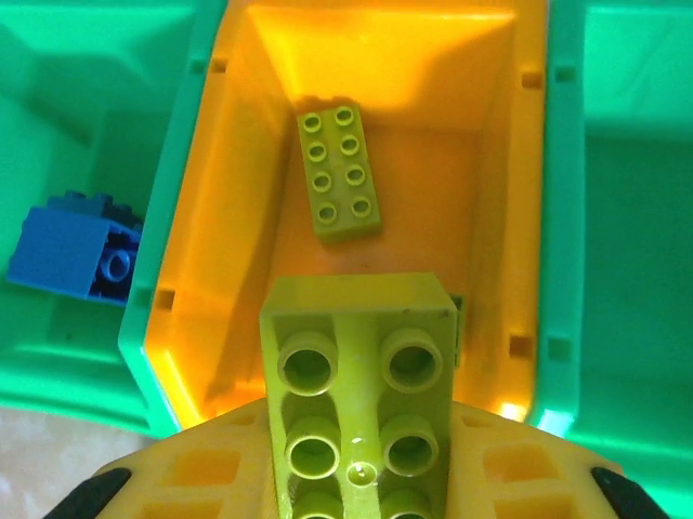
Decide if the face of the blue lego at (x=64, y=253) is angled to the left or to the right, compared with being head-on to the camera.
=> to the left
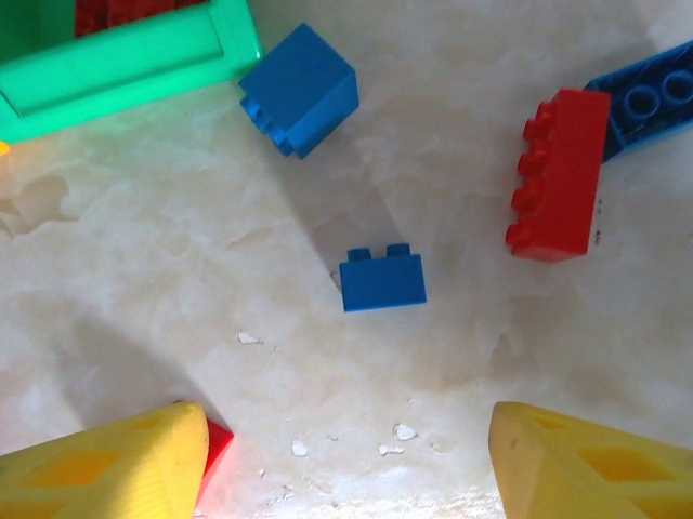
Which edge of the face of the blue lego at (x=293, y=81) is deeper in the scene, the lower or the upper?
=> the upper edge
